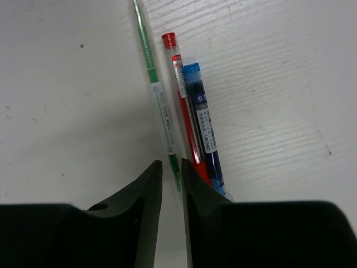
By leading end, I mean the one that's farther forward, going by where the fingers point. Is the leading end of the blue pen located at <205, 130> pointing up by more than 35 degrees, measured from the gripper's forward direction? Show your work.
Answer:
Ends: upper <189, 64>; lower <221, 197>
Axis, lower to upper (right, down, forward): x=-0.26, y=-0.92, z=-0.29
Fingers: x=0.00, y=-0.76, z=0.65
Result: Yes
